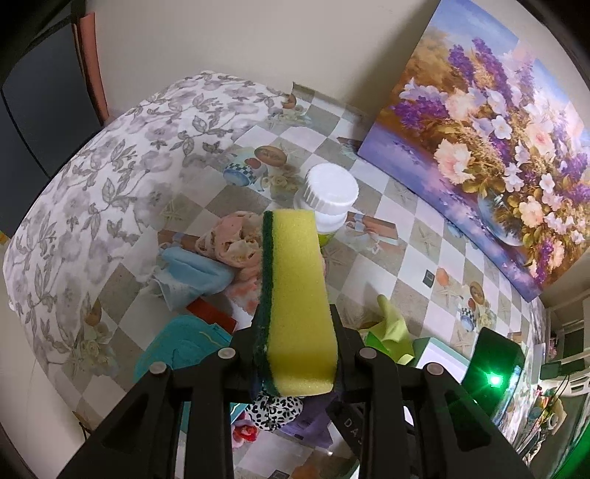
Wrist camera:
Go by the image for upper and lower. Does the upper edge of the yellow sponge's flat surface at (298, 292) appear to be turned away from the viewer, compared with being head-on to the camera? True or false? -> true
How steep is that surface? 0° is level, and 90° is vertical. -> 18 deg
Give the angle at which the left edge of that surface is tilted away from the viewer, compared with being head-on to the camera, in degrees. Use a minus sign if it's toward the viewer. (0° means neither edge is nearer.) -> -3
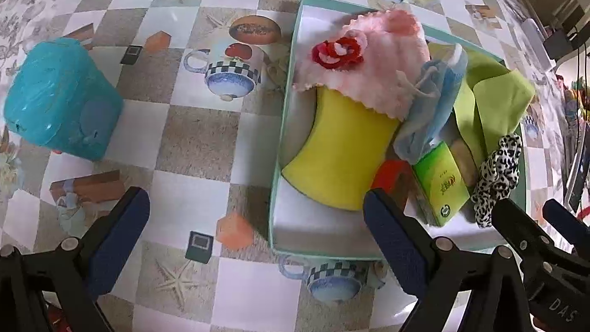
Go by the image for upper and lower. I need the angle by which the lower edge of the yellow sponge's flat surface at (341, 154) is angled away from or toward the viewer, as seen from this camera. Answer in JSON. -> {"direction": "toward", "degrees": 10}
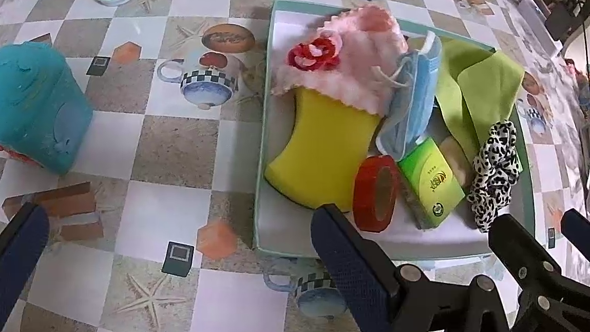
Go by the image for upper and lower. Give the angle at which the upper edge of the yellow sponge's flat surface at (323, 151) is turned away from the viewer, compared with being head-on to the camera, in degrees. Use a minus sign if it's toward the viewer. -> 19
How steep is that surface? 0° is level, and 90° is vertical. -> 4 deg
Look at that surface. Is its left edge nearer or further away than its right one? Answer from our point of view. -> nearer
